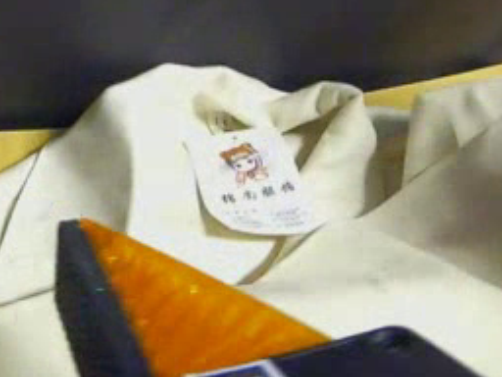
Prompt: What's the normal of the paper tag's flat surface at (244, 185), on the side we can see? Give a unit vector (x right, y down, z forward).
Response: (0.54, -0.40, -0.74)

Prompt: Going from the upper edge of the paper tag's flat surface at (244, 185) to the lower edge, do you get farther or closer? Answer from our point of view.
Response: Closer.

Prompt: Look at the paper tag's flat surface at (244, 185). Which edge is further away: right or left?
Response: The right edge.

